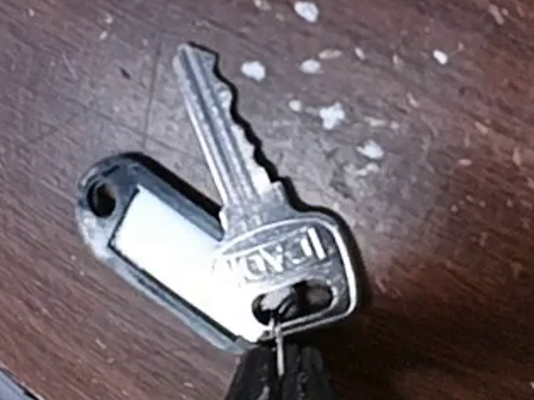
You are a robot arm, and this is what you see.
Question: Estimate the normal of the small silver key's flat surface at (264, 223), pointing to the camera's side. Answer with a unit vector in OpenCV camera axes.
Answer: [-0.38, 0.23, -0.90]

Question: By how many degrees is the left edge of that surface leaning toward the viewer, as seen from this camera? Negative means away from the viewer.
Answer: -23

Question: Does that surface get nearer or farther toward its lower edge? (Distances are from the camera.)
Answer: Farther.

